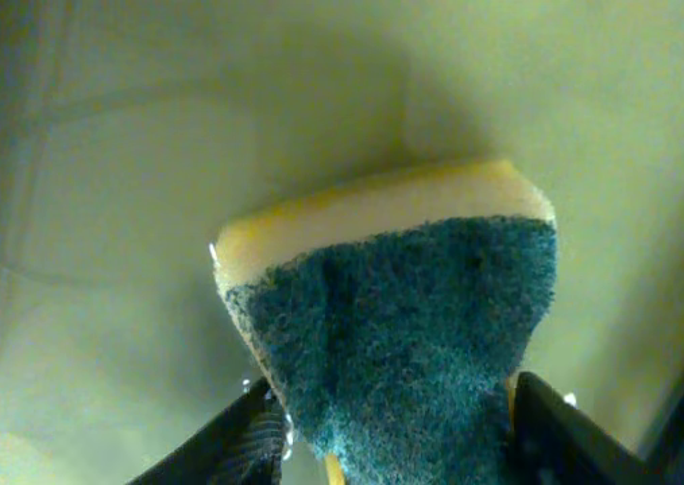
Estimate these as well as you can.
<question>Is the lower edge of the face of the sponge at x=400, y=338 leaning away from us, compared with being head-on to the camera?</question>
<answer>yes</answer>
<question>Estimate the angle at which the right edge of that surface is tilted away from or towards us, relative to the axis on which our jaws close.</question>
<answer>8° away from us</answer>
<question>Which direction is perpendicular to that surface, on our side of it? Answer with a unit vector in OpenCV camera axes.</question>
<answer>(0.00, 0.31, -0.95)</answer>
